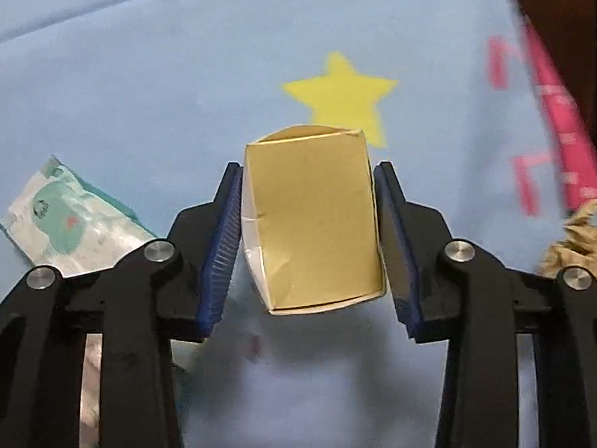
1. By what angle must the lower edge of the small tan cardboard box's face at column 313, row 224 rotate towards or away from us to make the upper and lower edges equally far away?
Turn it towards us by 1°.
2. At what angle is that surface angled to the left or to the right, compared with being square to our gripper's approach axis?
0°.
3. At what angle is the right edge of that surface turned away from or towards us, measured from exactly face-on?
Away by 2°.
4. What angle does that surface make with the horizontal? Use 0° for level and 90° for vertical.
7°.
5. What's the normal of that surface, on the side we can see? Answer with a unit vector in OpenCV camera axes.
(-0.01, 0.02, -1.00)
